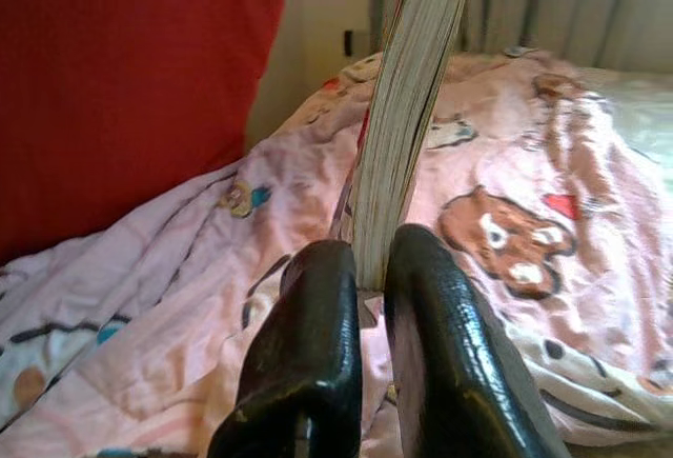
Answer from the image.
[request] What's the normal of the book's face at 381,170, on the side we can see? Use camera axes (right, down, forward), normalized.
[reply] (0.01, 0.09, -1.00)
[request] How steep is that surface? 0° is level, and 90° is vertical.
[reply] 57°
